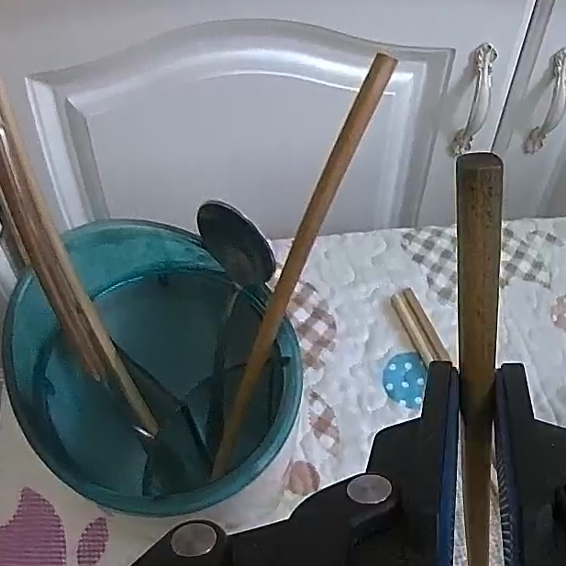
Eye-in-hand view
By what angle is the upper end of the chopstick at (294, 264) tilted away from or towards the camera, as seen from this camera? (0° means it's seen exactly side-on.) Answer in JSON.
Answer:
{"direction": "towards", "degrees": 17}
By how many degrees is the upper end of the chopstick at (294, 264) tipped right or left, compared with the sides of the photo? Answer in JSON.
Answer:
{"direction": "right", "degrees": 22}
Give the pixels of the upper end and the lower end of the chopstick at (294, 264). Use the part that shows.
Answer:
(390, 55) and (215, 478)
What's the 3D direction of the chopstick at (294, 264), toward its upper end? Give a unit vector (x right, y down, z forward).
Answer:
(0.37, -0.88, -0.29)
